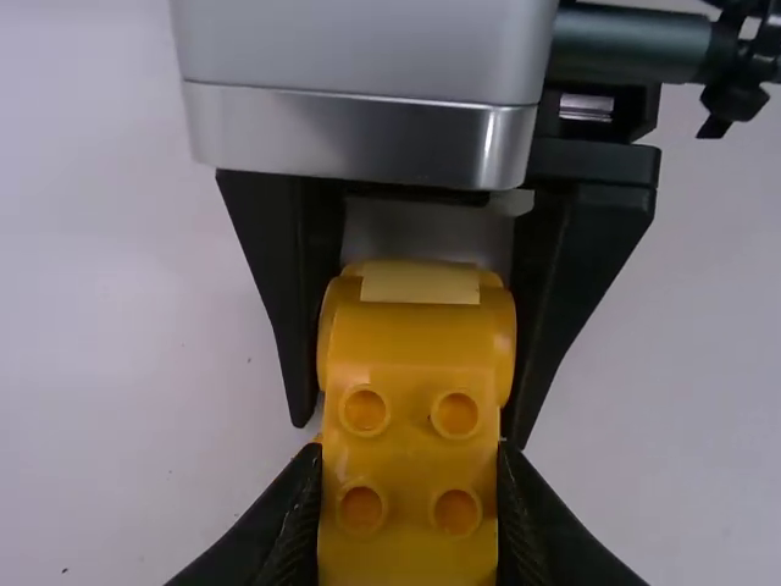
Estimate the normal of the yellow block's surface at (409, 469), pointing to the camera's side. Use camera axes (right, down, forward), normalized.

(-0.07, -0.21, -0.98)

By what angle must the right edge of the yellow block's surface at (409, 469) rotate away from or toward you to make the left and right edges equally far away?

Turn it away from me by 2 degrees.

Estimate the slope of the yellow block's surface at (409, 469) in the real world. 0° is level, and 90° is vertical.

5 degrees.

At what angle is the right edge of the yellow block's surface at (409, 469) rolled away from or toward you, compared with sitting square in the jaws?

Toward me by 2 degrees.

